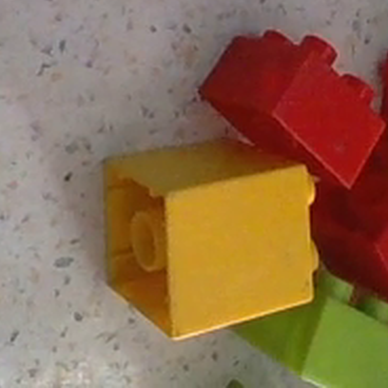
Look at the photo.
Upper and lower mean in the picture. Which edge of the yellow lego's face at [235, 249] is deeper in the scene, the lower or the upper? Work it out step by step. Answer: Normal (right, down, forward): x=0.51, y=0.21, z=-0.84
Result: lower
